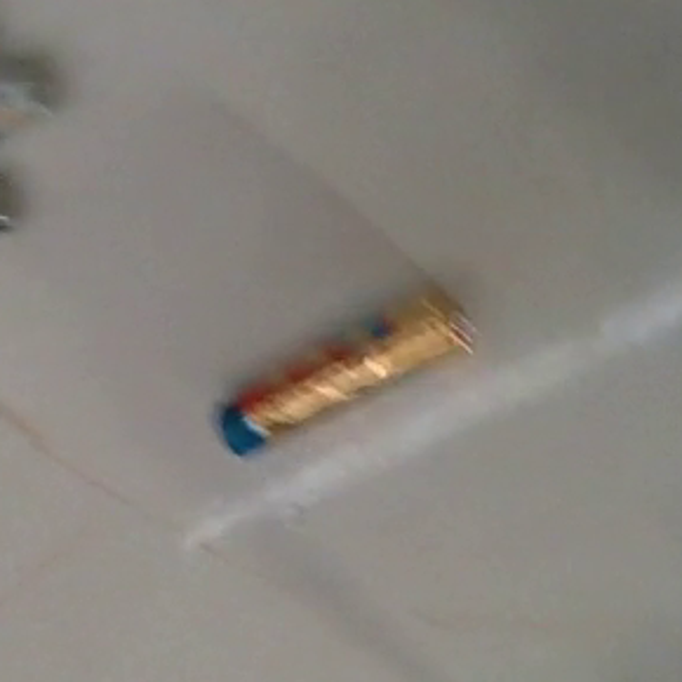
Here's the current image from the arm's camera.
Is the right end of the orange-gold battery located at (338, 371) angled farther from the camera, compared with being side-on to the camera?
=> no
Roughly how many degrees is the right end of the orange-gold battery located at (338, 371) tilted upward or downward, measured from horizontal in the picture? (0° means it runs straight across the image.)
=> 27 deg upward
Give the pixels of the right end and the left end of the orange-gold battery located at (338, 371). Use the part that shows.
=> (461, 308) and (221, 432)
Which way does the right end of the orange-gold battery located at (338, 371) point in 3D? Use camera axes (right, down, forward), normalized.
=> x=0.86, y=-0.46, z=-0.22
